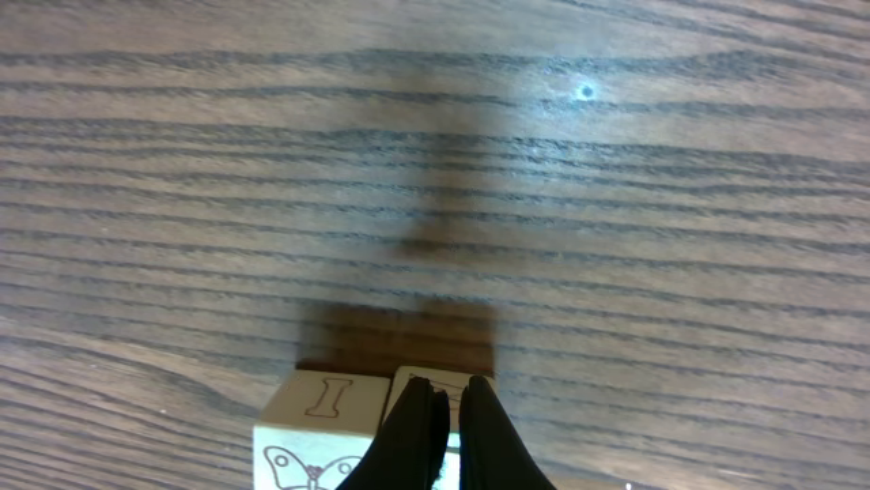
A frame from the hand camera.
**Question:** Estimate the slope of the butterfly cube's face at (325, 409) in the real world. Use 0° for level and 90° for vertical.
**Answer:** 87°

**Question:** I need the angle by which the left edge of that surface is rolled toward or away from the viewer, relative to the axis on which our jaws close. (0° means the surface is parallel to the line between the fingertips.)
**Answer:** 3° toward

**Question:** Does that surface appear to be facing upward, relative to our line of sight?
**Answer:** Yes

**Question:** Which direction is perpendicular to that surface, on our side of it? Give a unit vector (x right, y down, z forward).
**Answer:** [0.06, -0.97, -0.24]

